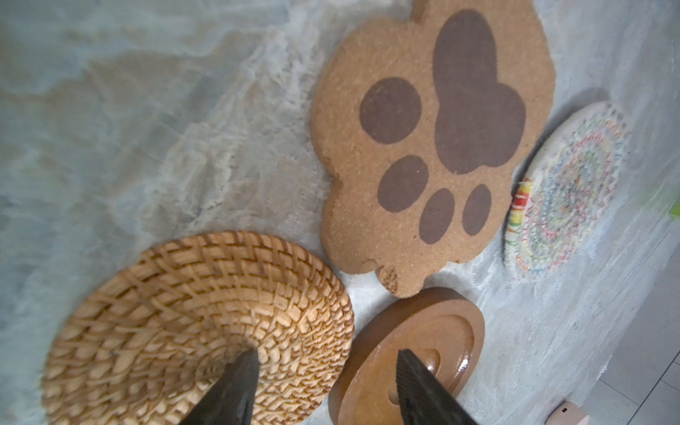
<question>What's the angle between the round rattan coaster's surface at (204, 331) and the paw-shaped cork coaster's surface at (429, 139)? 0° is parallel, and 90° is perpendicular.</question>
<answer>1°.</answer>
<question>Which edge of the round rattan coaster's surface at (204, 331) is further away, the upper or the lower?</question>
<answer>Lower.</answer>
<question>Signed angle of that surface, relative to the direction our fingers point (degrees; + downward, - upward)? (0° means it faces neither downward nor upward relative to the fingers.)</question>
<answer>-6</answer>
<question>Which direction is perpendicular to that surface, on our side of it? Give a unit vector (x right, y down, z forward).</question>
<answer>x=0.40, y=0.30, z=-0.87</answer>
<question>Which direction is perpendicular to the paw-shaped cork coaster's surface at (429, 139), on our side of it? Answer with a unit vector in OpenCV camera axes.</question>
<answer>x=0.42, y=0.29, z=-0.86</answer>
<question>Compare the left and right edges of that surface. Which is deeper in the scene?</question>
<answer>Right.</answer>
